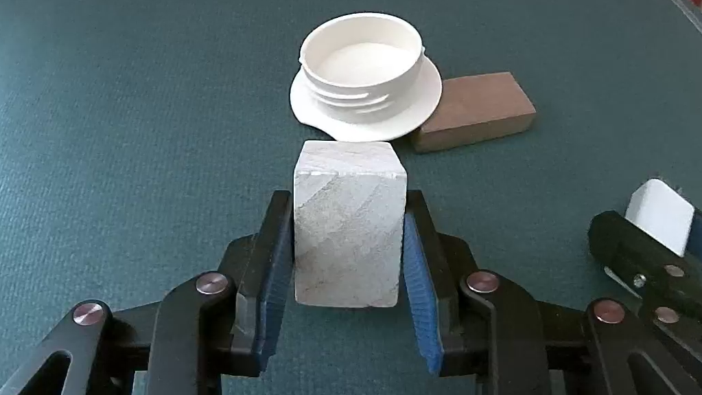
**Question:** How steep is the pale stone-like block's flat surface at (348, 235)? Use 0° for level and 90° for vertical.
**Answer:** 49 degrees.

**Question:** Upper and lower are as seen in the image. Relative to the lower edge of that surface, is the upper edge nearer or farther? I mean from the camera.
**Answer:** Nearer.

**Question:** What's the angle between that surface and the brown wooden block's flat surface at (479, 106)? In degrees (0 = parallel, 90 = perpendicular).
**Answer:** 48 degrees.

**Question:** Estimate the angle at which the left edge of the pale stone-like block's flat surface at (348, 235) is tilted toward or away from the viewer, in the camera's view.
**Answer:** 3 degrees toward.

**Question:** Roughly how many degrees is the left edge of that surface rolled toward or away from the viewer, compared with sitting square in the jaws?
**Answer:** 2 degrees toward.

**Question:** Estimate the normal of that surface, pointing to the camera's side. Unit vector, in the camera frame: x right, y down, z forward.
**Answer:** (0.05, 0.33, -0.94)

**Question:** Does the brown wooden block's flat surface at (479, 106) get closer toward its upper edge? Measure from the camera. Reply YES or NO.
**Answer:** NO

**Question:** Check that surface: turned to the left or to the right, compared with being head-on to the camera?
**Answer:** Right.

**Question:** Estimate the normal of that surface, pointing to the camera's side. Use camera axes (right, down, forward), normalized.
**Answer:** (0.11, -0.48, -0.87)

